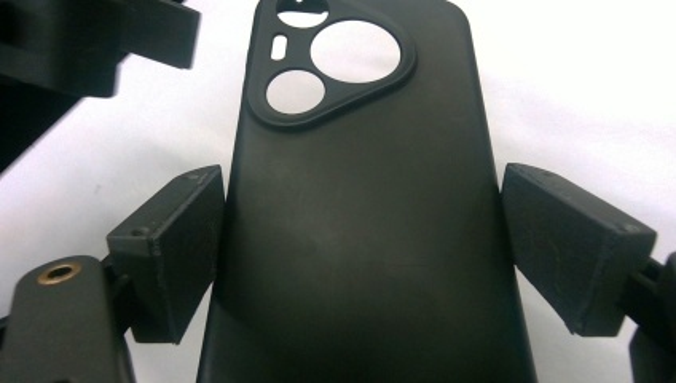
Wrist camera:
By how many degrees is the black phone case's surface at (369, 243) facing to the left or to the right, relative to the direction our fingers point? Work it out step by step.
Normal (right, down, forward): x=0.04, y=-0.40, z=-0.92
Fingers: x=-0.01, y=-0.31, z=0.95
Result: Right by 2 degrees.

